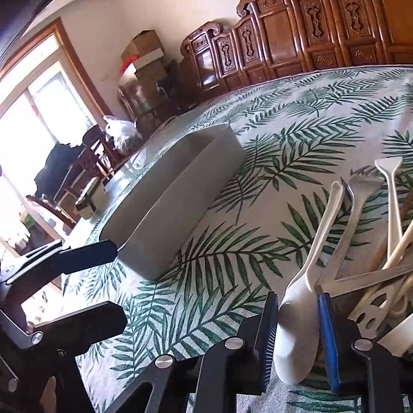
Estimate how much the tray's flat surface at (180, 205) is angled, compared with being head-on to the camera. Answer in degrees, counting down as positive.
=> 5
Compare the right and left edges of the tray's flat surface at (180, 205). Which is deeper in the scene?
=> The right edge
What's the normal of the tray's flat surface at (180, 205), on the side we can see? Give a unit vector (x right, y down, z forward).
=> (0.63, 0.08, -0.77)
